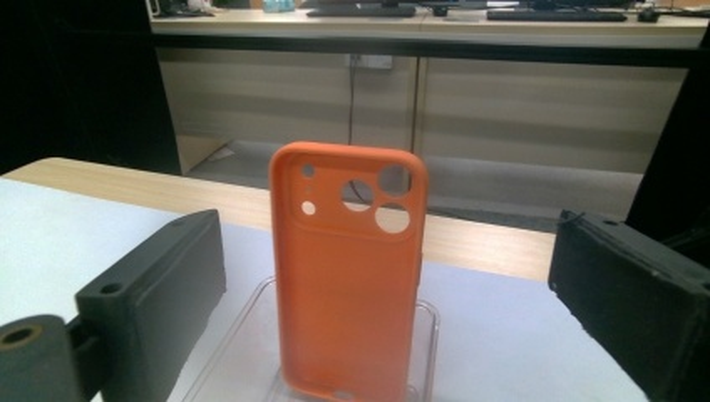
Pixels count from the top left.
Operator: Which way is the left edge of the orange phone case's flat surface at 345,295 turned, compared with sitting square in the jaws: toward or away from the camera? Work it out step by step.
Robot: Normal (right, down, forward): x=-0.22, y=0.33, z=-0.92
Line between the fingertips: x=1.00, y=0.01, z=0.01
Result: Away from the camera
